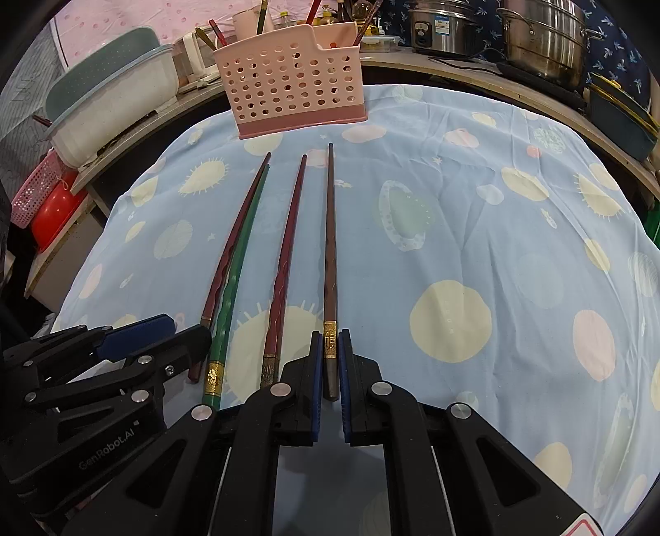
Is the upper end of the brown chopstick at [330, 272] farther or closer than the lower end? farther
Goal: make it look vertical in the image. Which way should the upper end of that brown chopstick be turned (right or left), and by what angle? 0°
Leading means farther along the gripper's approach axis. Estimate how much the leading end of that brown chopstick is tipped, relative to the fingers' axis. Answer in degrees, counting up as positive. 39
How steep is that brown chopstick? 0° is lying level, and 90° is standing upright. 1°
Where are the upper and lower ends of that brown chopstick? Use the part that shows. [330, 143] and [330, 401]
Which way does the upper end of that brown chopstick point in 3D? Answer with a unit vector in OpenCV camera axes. (0.00, -0.79, 0.61)
